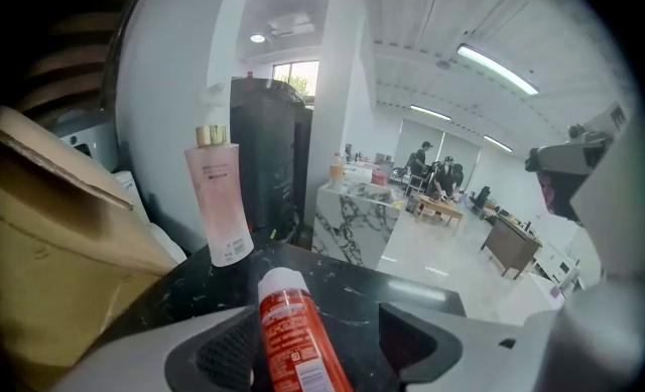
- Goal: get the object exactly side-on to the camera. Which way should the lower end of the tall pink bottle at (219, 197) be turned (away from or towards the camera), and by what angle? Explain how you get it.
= Ends: lower (235, 262); upper (210, 125)
Axis, upper to lower (right, down, forward): x=-0.09, y=0.95, z=0.29
Result: Turn it towards the camera by 19°.
